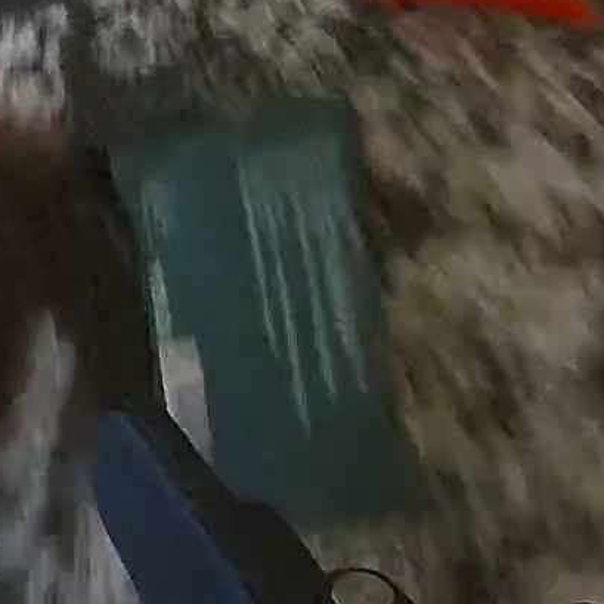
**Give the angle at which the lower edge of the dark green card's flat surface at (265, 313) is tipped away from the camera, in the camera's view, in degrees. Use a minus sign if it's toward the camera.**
-10

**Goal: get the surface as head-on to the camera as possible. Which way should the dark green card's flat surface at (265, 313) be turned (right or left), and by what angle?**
turn it right by 13 deg

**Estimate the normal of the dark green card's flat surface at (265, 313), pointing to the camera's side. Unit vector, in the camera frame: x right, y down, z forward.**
[-0.18, -0.18, -0.97]

